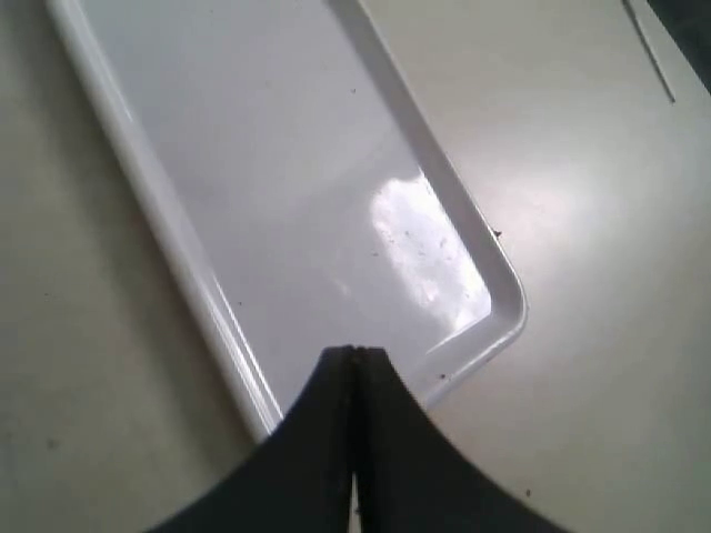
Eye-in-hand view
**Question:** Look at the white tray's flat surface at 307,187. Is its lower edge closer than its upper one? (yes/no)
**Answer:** Yes.

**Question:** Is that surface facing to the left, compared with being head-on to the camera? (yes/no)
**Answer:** No.

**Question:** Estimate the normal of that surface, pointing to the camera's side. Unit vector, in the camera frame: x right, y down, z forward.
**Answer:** [0.56, -0.36, -0.75]

